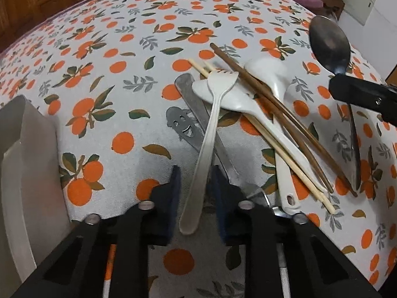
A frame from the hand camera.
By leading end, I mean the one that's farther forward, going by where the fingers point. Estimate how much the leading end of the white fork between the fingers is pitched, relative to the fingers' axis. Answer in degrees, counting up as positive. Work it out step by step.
Ends: upper (223, 69); lower (187, 235)
Axis, lower to upper (right, down, forward): [0.21, -0.96, 0.15]
Fingers: [-0.02, -0.38, 0.92]
Result: 59
